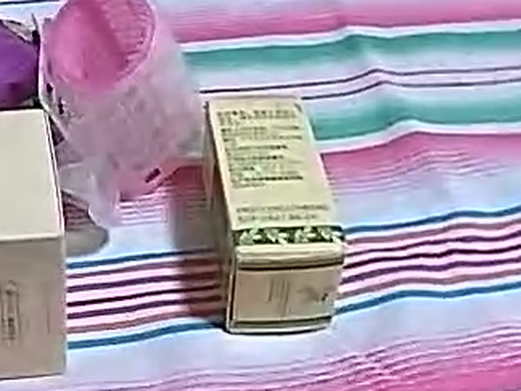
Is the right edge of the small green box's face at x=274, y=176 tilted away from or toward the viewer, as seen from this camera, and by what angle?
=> 8° away from the viewer
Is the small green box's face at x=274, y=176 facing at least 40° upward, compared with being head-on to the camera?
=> yes
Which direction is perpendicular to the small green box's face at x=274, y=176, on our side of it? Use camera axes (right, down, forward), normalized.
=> x=0.08, y=-0.75, z=-0.65
